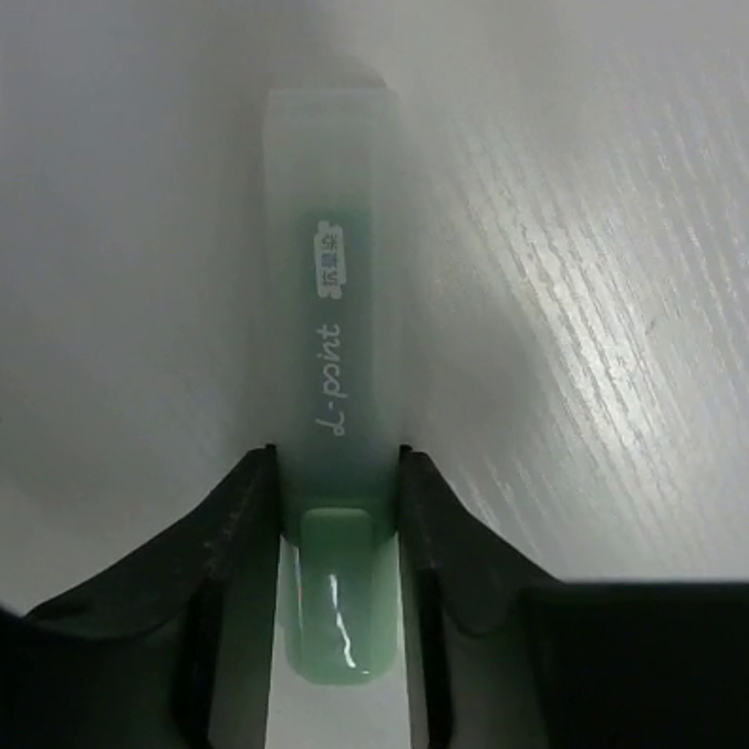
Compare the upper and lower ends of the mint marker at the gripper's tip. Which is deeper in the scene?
Lower.
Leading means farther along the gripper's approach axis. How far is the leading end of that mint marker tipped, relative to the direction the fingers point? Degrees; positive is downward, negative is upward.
-57
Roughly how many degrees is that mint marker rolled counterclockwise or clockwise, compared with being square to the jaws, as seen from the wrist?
CCW by 1°.
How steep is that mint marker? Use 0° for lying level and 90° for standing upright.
3°.
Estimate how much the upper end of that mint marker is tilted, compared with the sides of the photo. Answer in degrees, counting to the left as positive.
2
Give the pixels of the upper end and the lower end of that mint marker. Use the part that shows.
x=324, y=90 and x=344, y=683
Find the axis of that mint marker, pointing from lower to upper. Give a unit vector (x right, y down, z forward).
[-0.02, -0.96, -0.28]
